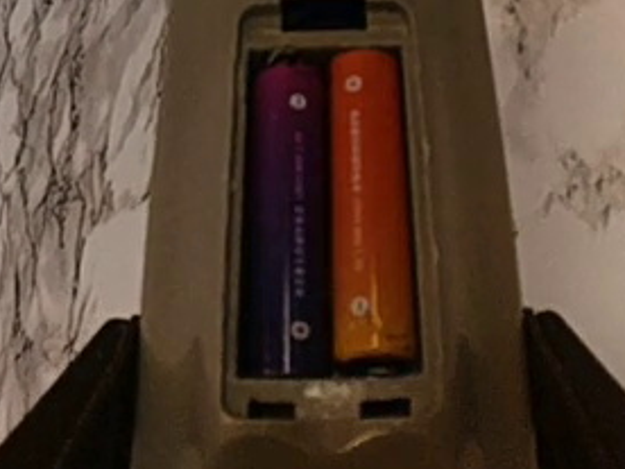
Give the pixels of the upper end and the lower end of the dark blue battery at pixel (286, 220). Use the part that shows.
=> (288, 64) and (285, 377)
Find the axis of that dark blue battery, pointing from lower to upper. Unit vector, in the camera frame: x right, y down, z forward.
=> x=0.00, y=-0.96, z=0.30
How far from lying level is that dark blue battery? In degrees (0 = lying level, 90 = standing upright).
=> 2°
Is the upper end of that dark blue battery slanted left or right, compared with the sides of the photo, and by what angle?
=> right by 1°
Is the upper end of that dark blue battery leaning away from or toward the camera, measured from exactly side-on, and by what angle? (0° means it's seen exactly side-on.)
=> away by 19°
